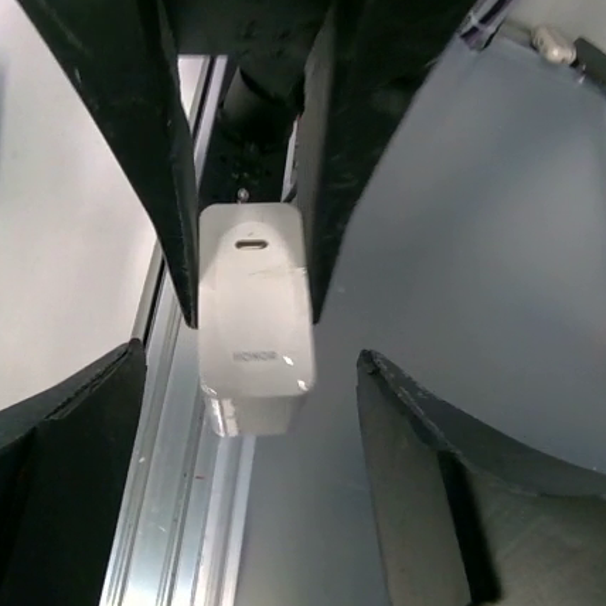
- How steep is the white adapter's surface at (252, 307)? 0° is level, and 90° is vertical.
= 18°.
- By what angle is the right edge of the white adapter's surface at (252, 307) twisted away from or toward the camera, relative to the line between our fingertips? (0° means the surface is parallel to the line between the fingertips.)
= Away from the camera by 2°.
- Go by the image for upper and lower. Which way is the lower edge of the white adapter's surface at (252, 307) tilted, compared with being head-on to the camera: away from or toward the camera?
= Toward the camera.
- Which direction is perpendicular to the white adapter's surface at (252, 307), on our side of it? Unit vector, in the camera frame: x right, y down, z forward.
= (0.07, -0.40, -0.91)
